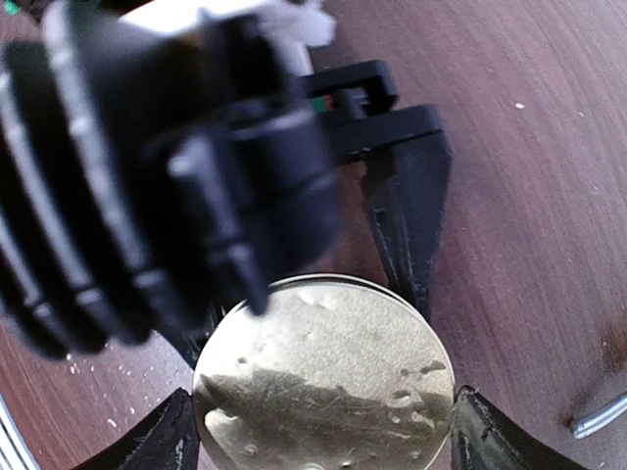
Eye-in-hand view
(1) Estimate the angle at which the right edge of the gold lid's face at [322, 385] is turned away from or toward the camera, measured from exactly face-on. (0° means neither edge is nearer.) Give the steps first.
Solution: Normal (right, down, forward): x=-0.02, y=-0.14, z=-0.99
Result: 0 deg
